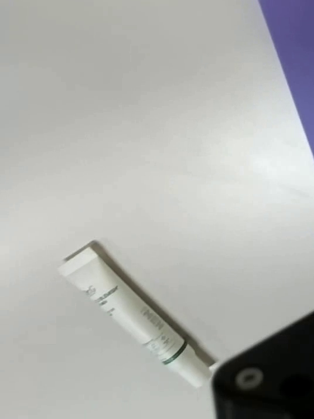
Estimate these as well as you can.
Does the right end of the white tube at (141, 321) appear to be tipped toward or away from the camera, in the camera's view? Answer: Away.
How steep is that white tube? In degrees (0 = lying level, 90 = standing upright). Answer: 2°.
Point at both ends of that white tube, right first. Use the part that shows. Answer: (206, 381) and (71, 257)
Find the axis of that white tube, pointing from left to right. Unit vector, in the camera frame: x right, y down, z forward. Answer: [0.64, 0.77, 0.08]
